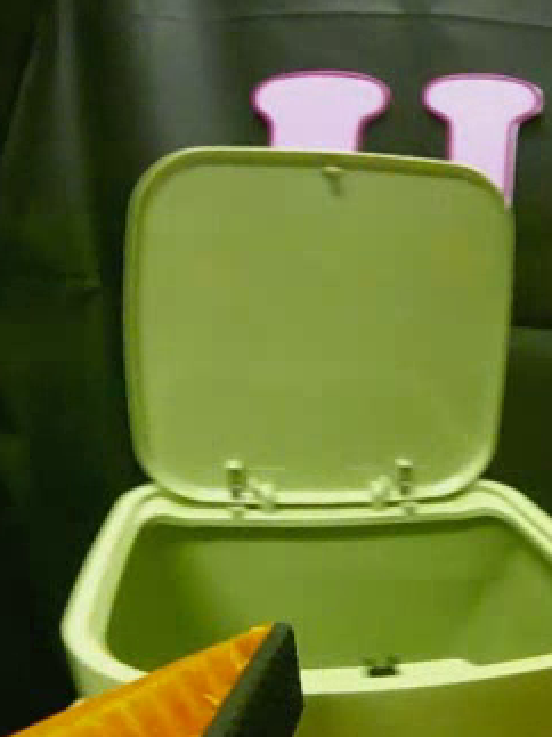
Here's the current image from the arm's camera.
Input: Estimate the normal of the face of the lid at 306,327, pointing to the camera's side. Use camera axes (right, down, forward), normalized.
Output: x=0.04, y=0.28, z=-0.96
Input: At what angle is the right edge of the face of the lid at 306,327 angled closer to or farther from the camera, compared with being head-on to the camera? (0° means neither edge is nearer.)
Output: 4 degrees farther
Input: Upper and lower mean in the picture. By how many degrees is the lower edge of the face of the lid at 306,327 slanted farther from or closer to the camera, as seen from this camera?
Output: 13 degrees farther
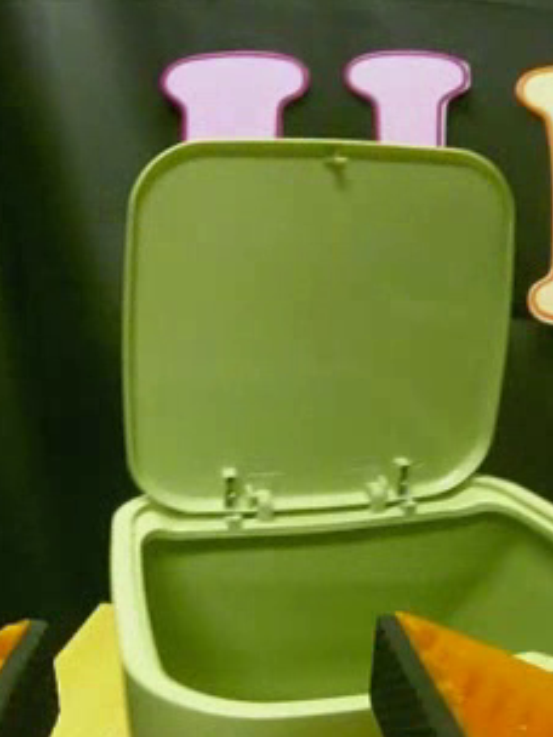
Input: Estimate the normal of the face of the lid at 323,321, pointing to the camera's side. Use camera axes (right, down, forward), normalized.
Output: x=0.22, y=0.29, z=-0.93
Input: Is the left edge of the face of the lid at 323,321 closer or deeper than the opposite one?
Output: closer
